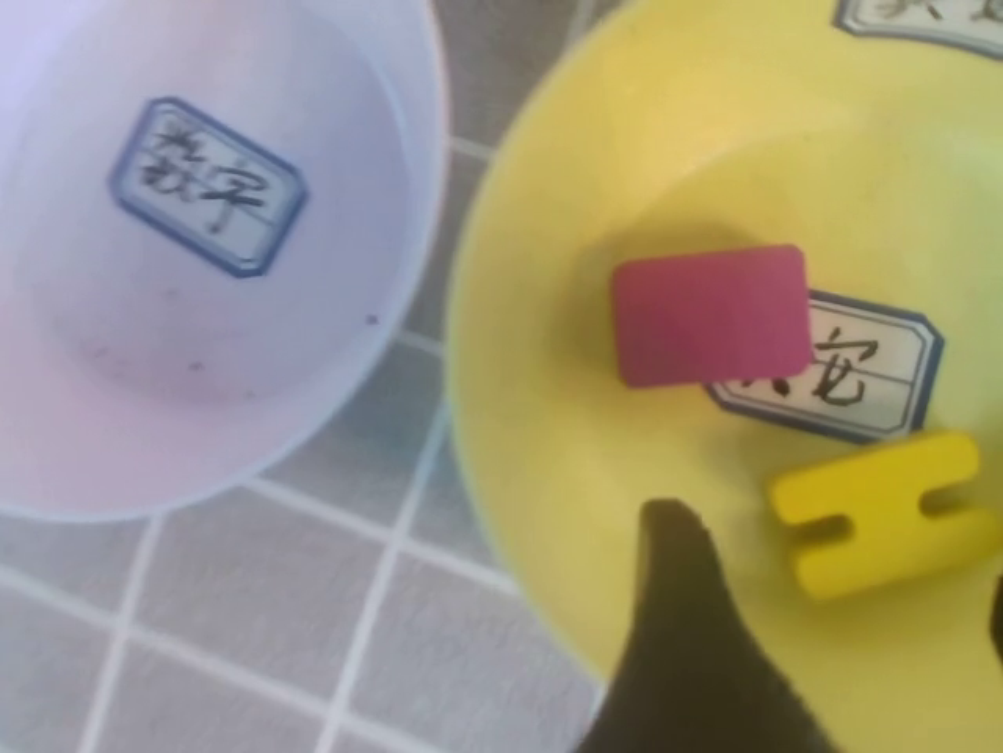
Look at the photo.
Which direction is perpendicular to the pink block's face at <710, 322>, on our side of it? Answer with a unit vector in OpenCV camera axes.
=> x=-0.13, y=0.04, z=-0.99
